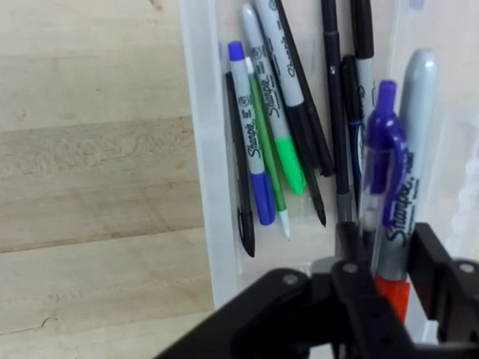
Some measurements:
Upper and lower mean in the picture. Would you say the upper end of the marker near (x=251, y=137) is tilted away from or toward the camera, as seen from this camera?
toward
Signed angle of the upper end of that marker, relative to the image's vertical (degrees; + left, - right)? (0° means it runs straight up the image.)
11
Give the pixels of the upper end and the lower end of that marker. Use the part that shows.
(x=233, y=41) and (x=268, y=225)
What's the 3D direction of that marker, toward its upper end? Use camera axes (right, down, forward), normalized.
(-0.19, -0.87, -0.46)
